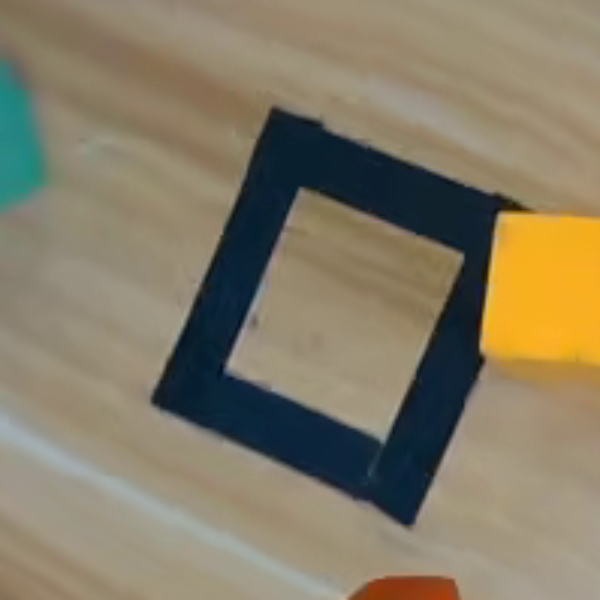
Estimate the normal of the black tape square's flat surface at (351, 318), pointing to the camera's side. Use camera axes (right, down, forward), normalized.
(-0.53, -0.21, -0.82)
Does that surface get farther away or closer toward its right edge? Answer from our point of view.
closer
